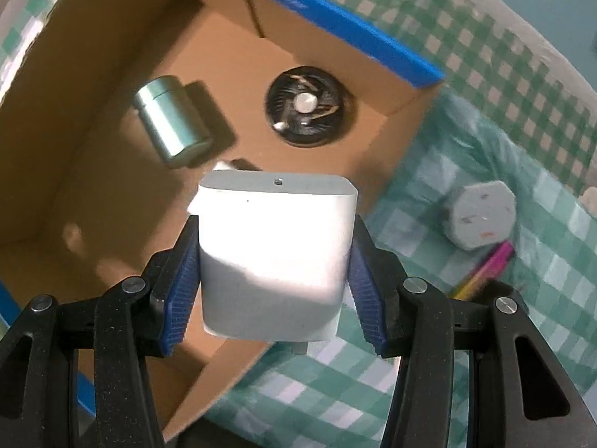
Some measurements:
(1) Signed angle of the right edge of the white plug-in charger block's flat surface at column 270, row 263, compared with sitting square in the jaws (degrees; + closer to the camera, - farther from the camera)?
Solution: 5
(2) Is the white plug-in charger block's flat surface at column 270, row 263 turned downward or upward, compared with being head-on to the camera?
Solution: down
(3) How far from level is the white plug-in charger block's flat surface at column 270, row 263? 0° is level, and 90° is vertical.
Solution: 11 deg
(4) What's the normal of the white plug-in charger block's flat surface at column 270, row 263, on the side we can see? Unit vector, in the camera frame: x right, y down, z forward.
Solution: x=-0.01, y=0.33, z=-0.94
